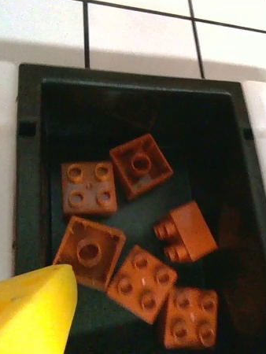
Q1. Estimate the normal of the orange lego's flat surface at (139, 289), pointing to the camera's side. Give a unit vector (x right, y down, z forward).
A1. (0.14, -0.26, -0.96)

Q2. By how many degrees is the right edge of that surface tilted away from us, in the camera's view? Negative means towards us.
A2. 9

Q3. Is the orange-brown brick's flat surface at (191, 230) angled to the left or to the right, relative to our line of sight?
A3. right

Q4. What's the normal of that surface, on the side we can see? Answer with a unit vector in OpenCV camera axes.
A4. (0.19, -0.29, -0.94)

